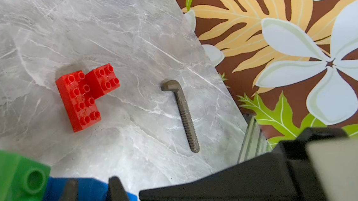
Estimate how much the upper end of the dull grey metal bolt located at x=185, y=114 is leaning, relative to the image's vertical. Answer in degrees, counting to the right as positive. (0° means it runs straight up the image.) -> -17
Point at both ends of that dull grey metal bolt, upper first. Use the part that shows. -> x=174, y=78 and x=196, y=152
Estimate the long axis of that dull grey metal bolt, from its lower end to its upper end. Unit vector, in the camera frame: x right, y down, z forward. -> (-0.27, -0.96, 0.04)
